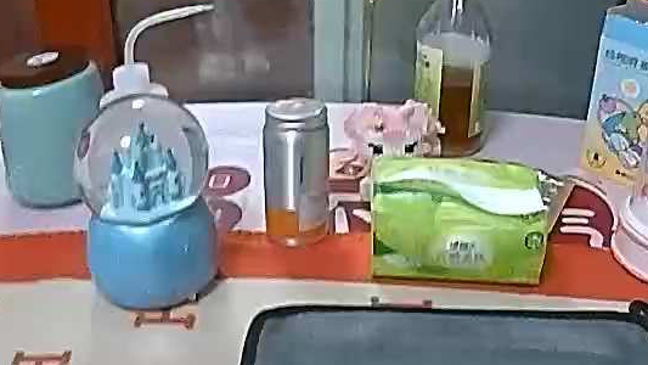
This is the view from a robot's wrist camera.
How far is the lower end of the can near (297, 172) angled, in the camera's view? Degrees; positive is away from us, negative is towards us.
21
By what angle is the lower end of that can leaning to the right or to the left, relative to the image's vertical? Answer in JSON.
{"direction": "right", "degrees": 1}
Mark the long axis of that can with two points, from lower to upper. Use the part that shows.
(298, 245) and (296, 99)
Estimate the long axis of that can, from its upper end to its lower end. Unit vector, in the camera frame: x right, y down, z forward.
(0.00, 0.93, 0.36)
